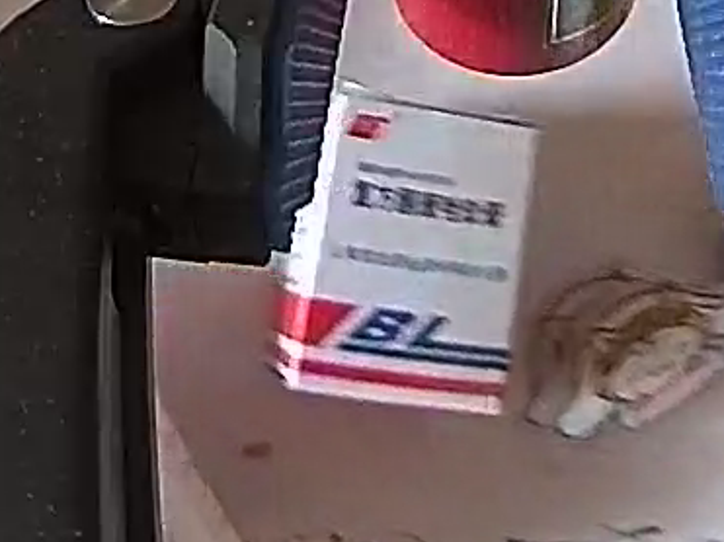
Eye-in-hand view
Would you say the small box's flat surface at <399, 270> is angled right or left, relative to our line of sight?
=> right
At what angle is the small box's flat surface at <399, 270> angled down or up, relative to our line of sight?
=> 3 degrees down
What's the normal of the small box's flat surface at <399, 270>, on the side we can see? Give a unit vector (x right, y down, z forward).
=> [0.19, 0.05, -0.98]
